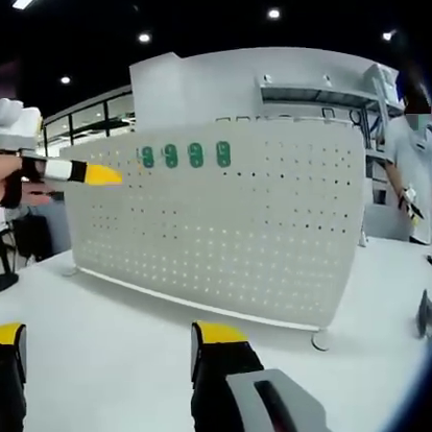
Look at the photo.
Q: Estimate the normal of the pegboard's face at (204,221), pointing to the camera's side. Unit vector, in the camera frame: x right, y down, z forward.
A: (-0.25, 0.23, -0.94)
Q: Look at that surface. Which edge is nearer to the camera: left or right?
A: the right edge
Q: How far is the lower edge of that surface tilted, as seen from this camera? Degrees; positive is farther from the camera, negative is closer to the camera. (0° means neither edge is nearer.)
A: 15
